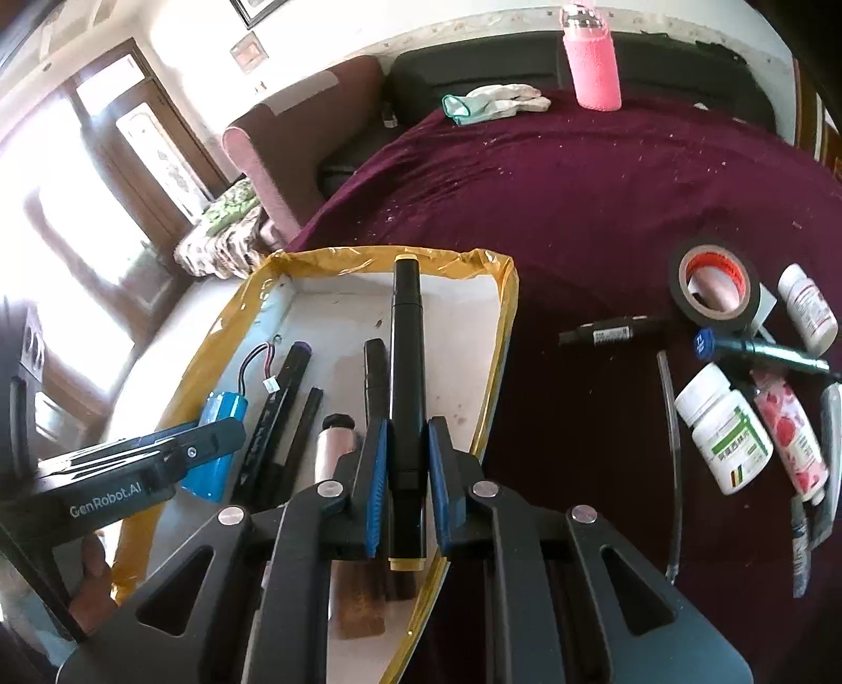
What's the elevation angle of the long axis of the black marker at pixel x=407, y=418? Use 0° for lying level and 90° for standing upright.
1 deg

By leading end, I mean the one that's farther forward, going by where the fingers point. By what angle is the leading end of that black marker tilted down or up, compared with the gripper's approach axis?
Up by 40 deg

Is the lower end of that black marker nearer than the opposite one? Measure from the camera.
Yes

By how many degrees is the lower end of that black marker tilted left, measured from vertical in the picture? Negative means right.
0

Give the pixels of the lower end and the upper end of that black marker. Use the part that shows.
x=407, y=577 and x=407, y=257

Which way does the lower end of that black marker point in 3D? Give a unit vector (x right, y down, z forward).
[0.03, 0.82, -0.58]

